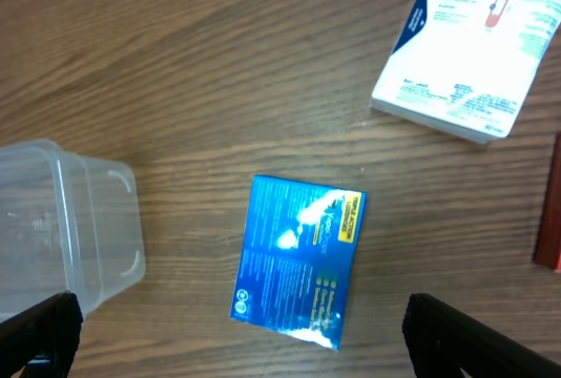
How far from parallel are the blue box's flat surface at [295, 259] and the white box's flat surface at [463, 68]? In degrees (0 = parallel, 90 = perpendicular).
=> 4°
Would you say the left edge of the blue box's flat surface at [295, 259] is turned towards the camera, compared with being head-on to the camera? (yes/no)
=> No
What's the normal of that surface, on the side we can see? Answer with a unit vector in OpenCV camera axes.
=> (-0.22, 0.01, -0.97)
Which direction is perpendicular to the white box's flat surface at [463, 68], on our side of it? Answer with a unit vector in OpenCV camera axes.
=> (-0.30, -0.01, -0.95)
